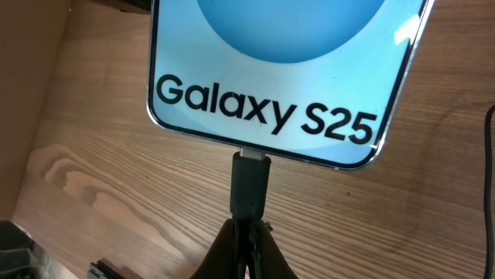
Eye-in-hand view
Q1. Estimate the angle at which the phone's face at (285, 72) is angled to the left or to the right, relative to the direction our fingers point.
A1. Left by 9 degrees.

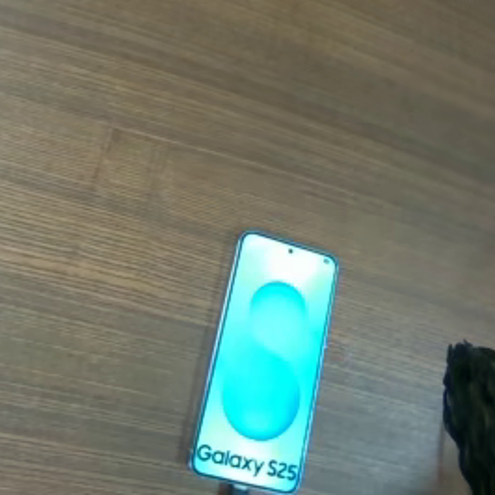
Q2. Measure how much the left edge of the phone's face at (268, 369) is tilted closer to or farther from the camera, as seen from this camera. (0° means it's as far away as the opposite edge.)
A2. Closer by 23 degrees.

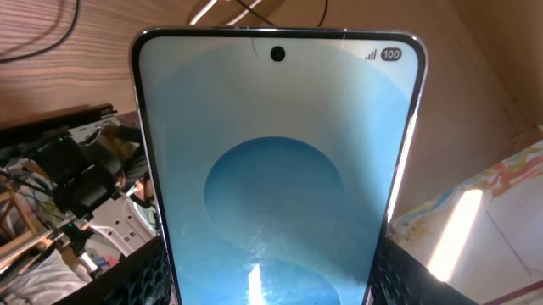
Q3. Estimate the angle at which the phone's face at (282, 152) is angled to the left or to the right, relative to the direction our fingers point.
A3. Left by 2 degrees.

